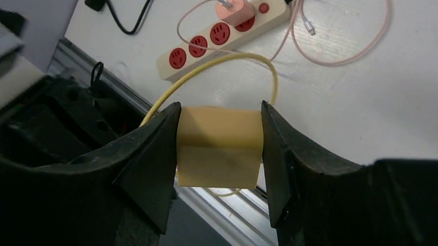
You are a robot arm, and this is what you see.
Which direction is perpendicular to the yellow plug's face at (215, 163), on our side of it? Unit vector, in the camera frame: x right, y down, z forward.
(-0.02, 0.63, -0.78)

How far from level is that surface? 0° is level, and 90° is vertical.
46 degrees.

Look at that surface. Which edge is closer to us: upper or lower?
Upper.

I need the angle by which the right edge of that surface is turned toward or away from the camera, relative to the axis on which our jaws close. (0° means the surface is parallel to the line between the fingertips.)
2 degrees away.

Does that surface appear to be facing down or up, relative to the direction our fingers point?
Up.

